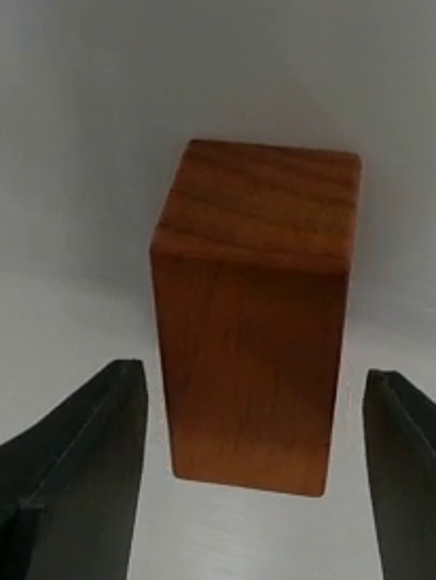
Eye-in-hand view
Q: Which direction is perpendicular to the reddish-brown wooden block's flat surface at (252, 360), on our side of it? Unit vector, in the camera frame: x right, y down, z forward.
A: (-0.19, 0.66, -0.72)
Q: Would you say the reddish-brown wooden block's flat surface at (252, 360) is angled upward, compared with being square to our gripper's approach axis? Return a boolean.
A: true
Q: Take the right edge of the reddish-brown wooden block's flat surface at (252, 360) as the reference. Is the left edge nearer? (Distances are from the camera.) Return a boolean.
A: false
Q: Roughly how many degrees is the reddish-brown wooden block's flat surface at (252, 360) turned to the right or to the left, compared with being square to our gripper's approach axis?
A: 10° left
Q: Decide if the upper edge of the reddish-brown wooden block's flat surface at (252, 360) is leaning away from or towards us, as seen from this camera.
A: towards
